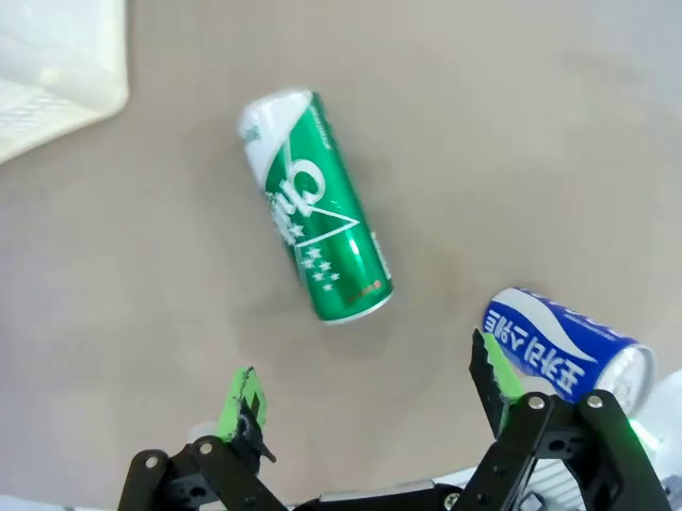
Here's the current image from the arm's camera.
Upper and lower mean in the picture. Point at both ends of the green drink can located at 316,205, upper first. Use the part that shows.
270,95 and 362,315

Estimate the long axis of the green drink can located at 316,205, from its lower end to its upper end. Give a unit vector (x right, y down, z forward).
(-0.38, -0.91, -0.15)

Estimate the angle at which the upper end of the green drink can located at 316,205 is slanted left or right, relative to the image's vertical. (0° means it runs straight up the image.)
left by 23 deg

